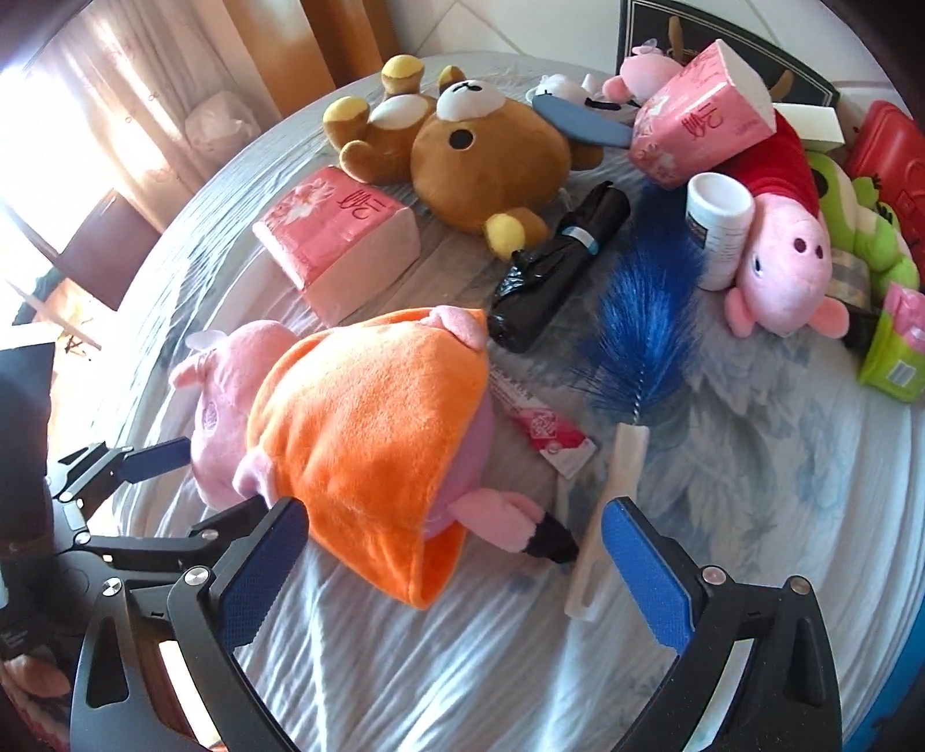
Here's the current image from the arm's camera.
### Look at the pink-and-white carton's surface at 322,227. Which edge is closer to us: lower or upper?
the lower edge

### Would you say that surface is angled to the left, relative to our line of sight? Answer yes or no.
yes

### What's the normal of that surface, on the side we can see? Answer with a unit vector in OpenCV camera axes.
(-0.16, -0.35, -0.92)

